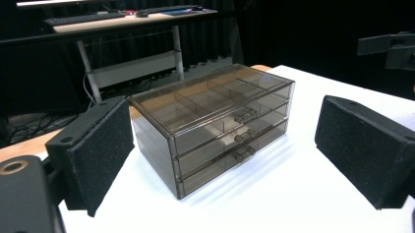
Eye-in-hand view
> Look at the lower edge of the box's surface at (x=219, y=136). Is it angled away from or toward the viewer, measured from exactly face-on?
away
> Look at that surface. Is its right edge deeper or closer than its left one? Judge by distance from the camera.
deeper
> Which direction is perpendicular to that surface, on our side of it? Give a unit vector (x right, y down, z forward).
[0.60, 0.35, -0.72]
